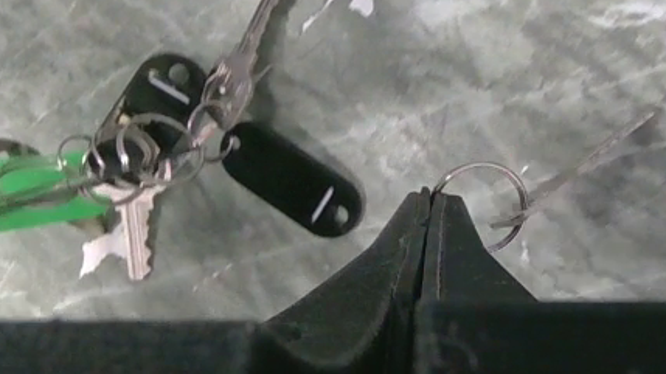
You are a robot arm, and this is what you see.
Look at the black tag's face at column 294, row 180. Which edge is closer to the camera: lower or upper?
Upper.
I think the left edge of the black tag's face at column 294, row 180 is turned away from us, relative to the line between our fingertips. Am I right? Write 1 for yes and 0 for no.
1
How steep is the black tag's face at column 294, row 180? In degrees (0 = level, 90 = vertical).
5°.
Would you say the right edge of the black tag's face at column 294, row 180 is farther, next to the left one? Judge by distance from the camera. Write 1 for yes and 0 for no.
0
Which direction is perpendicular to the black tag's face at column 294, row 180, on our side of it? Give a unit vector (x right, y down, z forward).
x=-0.40, y=0.20, z=-0.89
